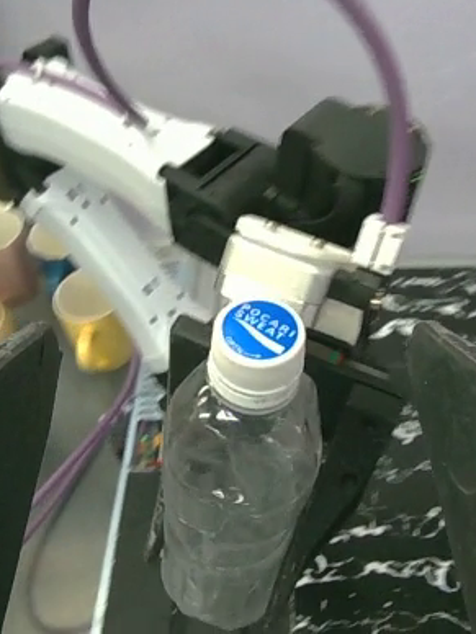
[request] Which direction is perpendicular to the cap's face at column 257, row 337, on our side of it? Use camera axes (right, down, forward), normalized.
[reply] (0.10, -0.60, -0.79)
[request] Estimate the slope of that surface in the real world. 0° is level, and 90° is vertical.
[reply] 10 deg.
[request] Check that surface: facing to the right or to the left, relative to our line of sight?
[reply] Right.
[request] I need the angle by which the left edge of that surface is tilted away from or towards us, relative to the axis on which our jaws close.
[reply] 6 deg towards.
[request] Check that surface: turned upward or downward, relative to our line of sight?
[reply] Up.
